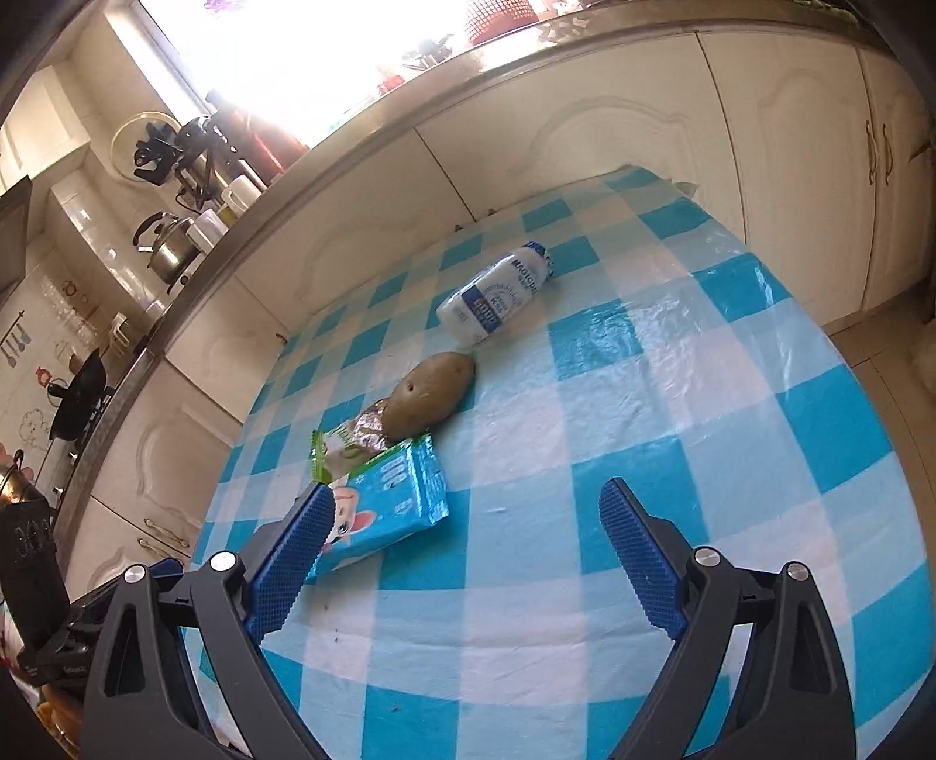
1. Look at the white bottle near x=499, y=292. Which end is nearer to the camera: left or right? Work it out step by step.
Ends: right x=548, y=251; left x=450, y=334
Axis, left to right (right, down, forward): x=0.74, y=-0.67, z=0.10
Result: left
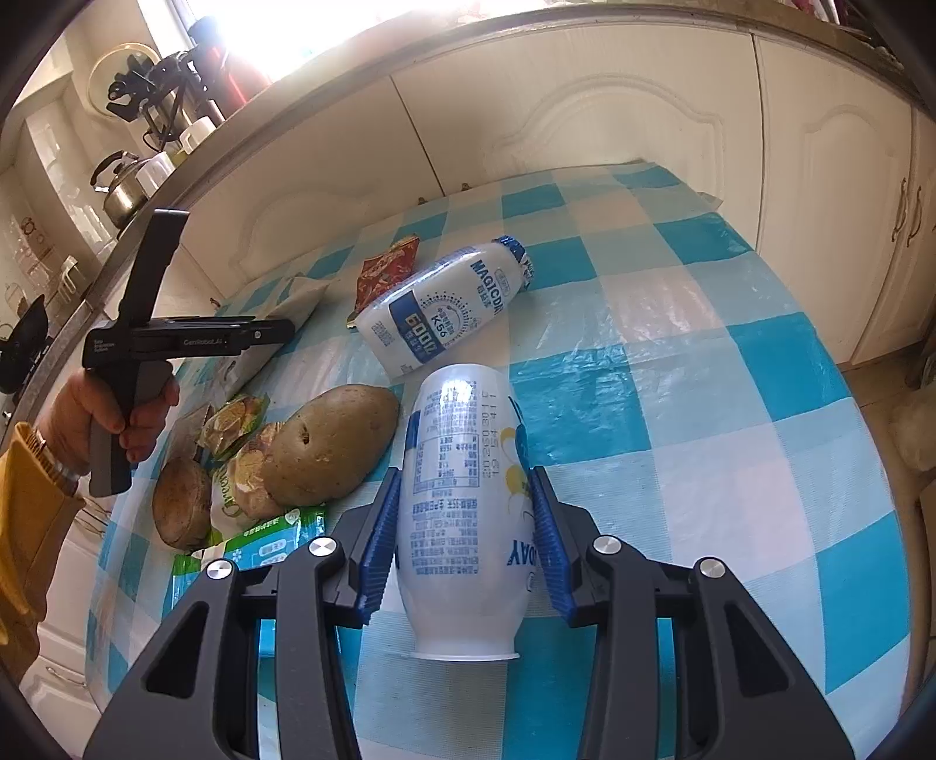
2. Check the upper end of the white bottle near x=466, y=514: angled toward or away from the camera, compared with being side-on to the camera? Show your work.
Ends: upper x=459, y=363; lower x=473, y=662
Axis, lower to upper (right, down, forward): x=-0.04, y=-0.83, z=0.55
Result: away
